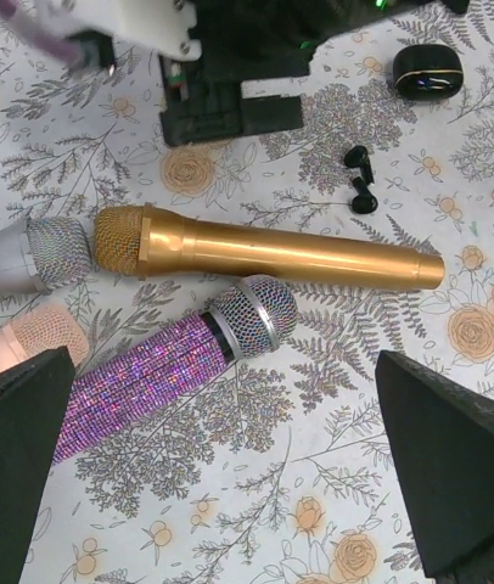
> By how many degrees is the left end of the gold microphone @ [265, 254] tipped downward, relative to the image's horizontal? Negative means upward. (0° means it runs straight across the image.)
-6
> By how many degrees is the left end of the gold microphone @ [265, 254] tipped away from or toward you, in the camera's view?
Toward me by 16 degrees.
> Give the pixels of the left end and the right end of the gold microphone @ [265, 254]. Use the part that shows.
[94, 235] and [443, 273]
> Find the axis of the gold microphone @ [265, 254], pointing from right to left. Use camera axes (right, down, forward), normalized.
[-0.97, -0.09, -0.22]
